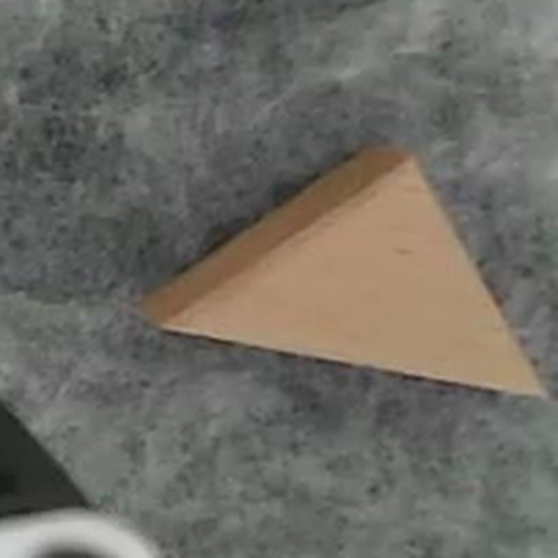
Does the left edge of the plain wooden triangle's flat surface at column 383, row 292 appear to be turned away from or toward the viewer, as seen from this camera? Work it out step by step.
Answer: Normal (right, down, forward): x=0.44, y=0.29, z=-0.85
Result: Toward the viewer
